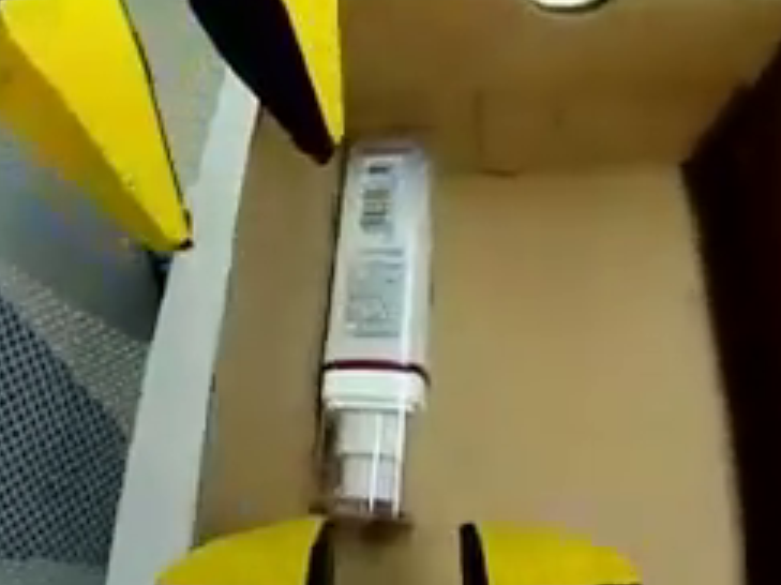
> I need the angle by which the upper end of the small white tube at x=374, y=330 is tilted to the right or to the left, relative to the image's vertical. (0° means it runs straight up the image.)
Right by 3 degrees.
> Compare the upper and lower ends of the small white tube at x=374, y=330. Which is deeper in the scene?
Upper.
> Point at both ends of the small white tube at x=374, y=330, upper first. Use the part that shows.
x=384, y=141 and x=365, y=518
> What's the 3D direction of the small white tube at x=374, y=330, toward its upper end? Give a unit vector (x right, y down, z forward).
[0.04, -0.92, 0.40]
